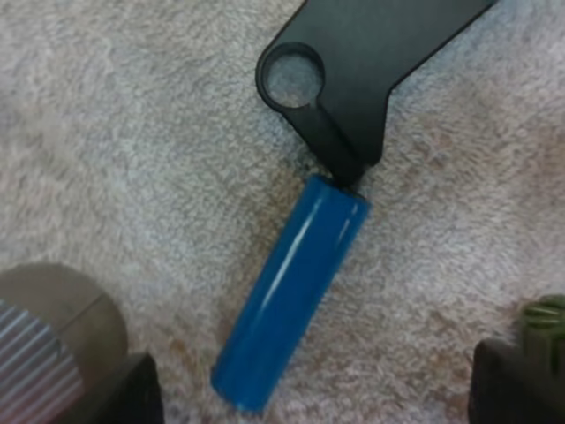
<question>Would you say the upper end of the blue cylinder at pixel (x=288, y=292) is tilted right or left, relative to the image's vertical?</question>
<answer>Right.</answer>
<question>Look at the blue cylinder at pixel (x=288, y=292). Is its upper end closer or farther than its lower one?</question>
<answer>Closer.</answer>
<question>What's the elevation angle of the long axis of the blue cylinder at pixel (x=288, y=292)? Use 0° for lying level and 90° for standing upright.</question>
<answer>1 degree.</answer>
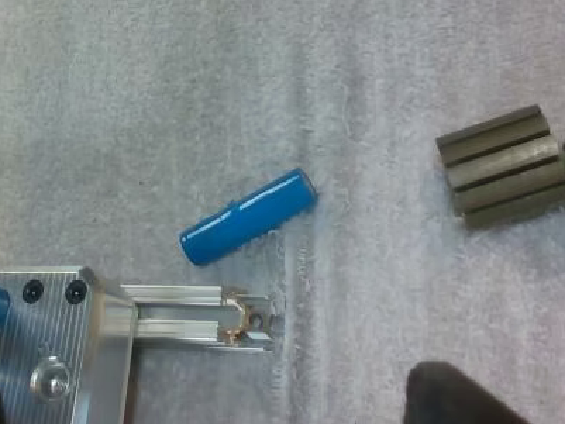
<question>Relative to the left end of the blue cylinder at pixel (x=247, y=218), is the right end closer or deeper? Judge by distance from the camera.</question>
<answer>Closer.</answer>
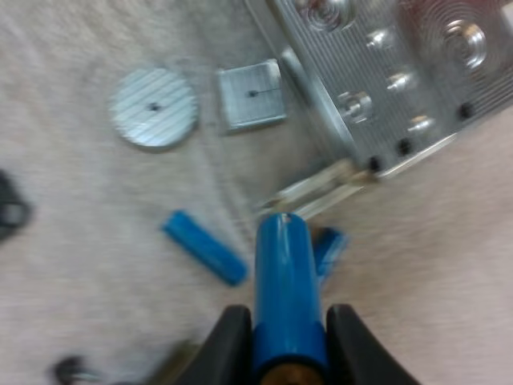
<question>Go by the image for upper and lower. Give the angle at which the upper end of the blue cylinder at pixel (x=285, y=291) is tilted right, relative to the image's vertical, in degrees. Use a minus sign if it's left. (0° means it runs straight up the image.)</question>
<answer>-5</answer>
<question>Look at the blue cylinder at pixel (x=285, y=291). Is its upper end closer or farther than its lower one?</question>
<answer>Farther.</answer>
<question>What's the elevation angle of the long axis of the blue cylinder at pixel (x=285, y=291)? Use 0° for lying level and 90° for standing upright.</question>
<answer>60 degrees.</answer>
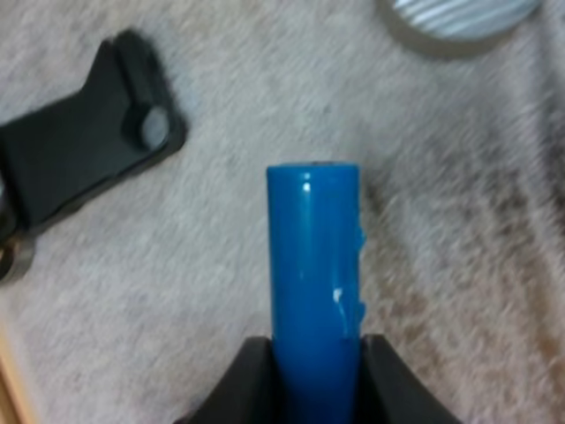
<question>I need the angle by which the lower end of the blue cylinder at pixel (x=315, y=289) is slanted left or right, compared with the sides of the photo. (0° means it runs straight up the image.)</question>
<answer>Right by 1 degree.</answer>
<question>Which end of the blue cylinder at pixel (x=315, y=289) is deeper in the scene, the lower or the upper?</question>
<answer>Lower.</answer>
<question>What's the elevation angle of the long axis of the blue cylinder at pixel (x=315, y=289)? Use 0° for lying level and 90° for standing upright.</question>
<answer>7 degrees.</answer>
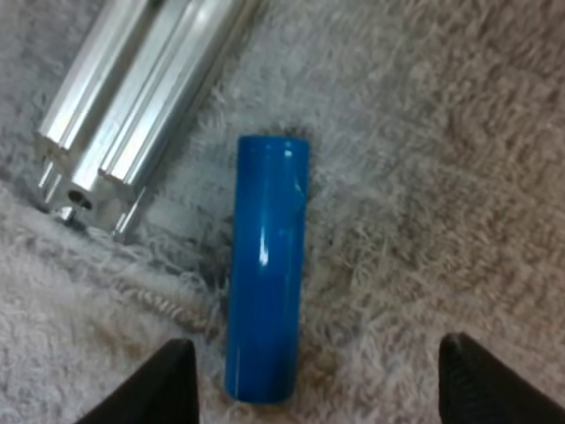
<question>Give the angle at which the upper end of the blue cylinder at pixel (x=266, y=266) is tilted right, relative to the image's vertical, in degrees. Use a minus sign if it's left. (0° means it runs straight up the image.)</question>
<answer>4</answer>
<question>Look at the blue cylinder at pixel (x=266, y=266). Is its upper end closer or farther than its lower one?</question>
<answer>Closer.</answer>
